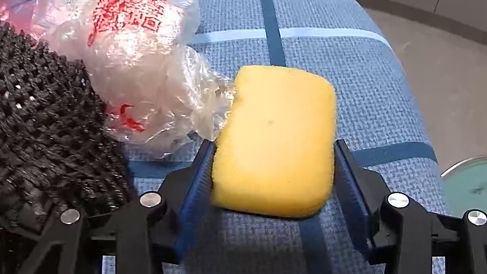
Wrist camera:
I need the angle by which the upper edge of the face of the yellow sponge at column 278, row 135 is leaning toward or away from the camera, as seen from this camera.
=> 25° away
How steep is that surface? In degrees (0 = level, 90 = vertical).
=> 6°
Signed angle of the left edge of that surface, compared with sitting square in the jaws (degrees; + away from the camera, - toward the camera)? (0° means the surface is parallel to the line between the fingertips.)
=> 0
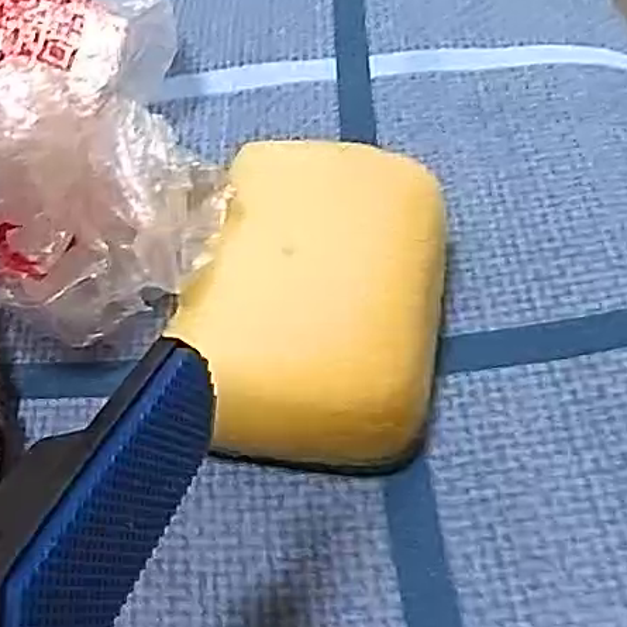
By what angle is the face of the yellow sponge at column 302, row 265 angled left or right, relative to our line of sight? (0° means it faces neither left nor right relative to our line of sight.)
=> 12° left
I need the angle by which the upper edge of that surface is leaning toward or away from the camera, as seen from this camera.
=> 36° away
